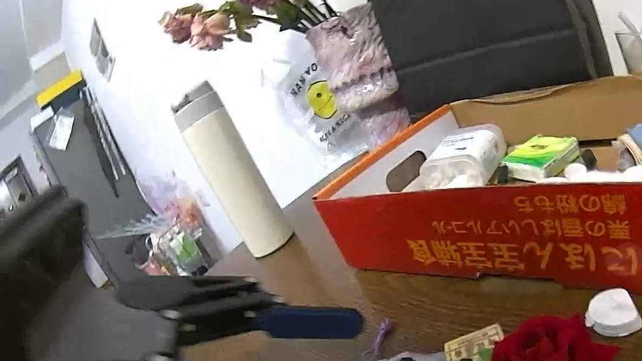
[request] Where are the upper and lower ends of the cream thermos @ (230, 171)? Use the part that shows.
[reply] (187, 92) and (277, 248)
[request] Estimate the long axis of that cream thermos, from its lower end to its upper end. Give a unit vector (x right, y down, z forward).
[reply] (-0.47, -0.86, -0.22)
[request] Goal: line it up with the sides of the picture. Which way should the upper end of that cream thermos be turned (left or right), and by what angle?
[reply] turn it right by 30°
